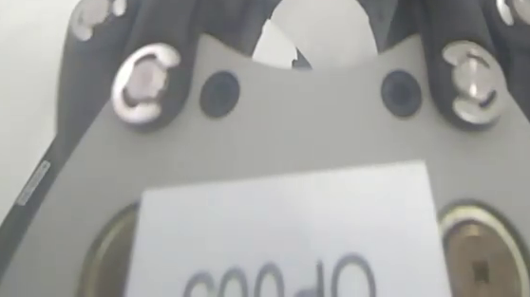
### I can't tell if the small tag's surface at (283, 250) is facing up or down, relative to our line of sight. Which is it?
up

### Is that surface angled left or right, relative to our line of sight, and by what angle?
left by 2°

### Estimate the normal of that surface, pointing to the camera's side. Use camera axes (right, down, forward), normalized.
(-0.06, -0.30, -0.95)

